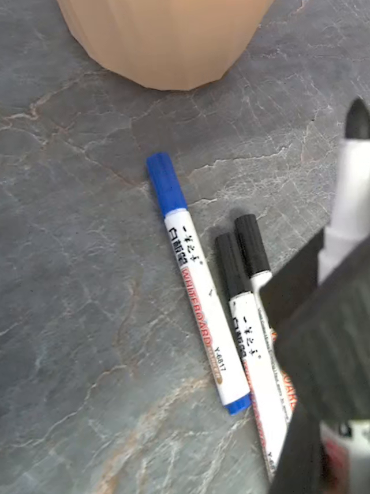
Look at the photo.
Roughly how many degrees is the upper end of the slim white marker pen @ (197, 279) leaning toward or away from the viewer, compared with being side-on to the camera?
10 degrees away from the viewer

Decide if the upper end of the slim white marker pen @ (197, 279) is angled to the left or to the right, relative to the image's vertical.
to the left

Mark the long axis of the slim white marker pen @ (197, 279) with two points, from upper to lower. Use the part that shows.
(157, 153) and (239, 411)

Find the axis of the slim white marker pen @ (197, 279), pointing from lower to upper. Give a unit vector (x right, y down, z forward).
(-0.31, -0.92, 0.24)

